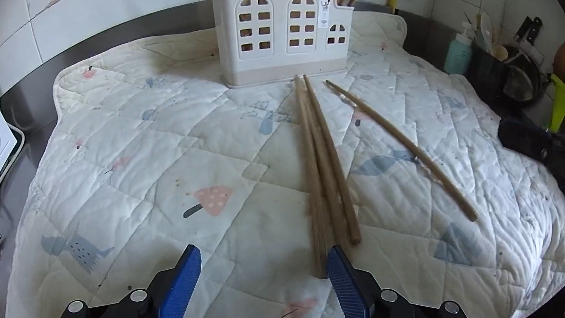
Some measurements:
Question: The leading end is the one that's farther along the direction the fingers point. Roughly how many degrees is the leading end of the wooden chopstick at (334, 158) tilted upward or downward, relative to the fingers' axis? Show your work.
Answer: Ends: upper (304, 75); lower (357, 244)
Axis, lower to upper (right, down, forward): [-0.07, -0.69, 0.72]
Fingers: [-0.09, -0.14, 0.99]
Result: 35 degrees up

